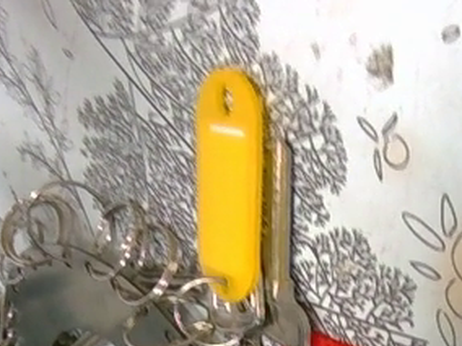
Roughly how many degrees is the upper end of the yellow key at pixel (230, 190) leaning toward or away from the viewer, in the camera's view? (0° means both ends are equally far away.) toward by 8°
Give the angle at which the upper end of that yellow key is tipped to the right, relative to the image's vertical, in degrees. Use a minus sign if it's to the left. 1
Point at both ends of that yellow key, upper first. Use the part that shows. (231, 69) and (229, 301)
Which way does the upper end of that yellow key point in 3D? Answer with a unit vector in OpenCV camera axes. x=0.04, y=-0.99, z=-0.11
